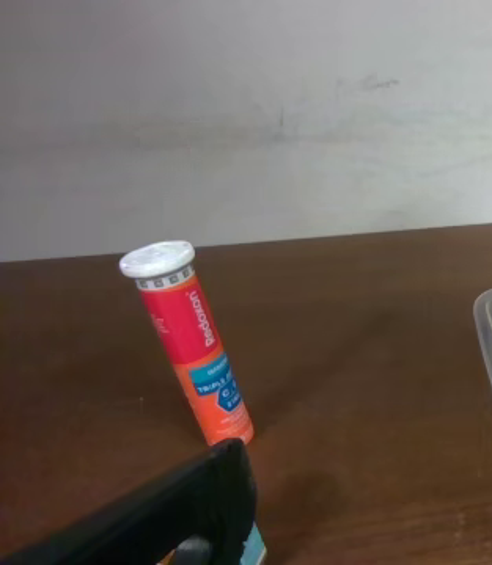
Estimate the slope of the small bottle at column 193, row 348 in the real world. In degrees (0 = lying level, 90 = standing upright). 86 degrees
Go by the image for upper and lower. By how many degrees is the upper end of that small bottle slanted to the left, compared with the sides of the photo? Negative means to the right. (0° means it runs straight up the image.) 22
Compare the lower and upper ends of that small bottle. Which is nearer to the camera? upper
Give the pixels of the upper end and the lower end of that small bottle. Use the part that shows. column 151, row 244 and column 235, row 448
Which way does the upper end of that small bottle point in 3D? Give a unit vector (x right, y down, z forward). [-0.23, -0.84, -0.49]
